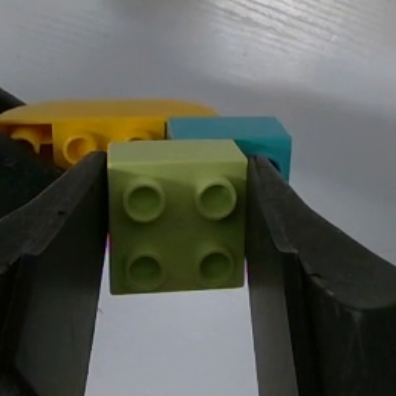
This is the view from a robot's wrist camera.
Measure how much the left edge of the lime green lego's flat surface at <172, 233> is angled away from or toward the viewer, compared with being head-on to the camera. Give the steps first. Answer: Normal (right, down, forward): (0.11, 0.36, -0.92)
Result: toward the viewer by 4°
